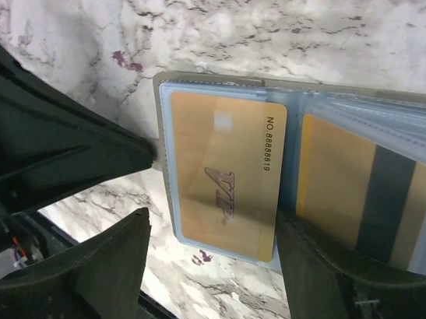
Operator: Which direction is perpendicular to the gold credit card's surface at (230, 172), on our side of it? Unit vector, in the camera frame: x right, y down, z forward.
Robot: [-0.47, 0.40, -0.79]
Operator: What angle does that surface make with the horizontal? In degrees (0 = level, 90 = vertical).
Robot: 8 degrees
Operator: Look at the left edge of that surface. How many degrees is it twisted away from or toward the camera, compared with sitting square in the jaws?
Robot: 26 degrees away
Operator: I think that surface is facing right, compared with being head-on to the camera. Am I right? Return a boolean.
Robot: False
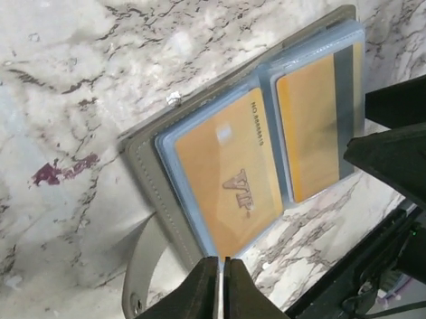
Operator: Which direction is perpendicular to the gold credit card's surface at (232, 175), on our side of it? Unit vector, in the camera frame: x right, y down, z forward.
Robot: [0.59, 0.30, -0.75]
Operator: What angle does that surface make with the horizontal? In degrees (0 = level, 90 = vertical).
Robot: 2 degrees
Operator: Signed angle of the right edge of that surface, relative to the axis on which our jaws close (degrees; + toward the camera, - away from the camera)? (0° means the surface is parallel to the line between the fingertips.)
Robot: -39
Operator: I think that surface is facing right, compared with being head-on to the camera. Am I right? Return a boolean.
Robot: True
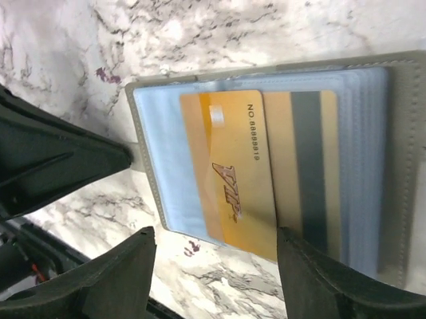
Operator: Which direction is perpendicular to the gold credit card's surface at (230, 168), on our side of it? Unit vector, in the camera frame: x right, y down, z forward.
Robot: [-0.71, 0.31, -0.63]
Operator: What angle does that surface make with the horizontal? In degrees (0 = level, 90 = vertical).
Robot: 8 degrees
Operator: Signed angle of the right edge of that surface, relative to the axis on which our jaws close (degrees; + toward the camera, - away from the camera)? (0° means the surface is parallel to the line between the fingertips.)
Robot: 43
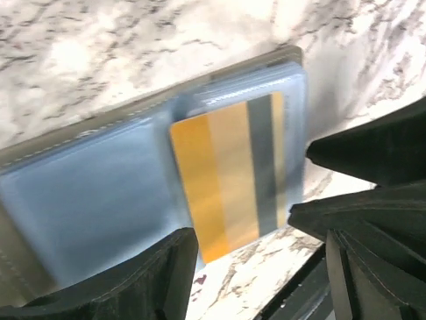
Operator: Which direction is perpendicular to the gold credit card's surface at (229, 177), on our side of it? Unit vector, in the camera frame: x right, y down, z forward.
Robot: [0.51, 0.44, -0.74]
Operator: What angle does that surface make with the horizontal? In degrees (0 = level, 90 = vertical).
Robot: 8 degrees
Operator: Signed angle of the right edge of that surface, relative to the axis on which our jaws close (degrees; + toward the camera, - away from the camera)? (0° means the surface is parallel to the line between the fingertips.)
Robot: -39
